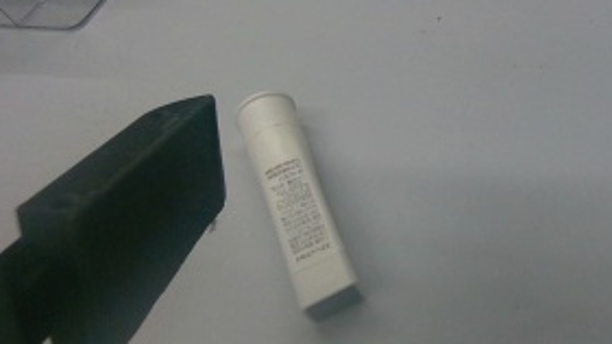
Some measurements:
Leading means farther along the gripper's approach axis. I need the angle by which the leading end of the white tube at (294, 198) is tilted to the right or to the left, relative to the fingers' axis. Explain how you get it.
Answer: Ends: upper (258, 93); lower (334, 310)
Axis, lower to upper (right, down, forward): x=-0.31, y=-0.79, z=0.53
Fingers: x=0.18, y=-0.48, z=0.86
Result: 28° to the left
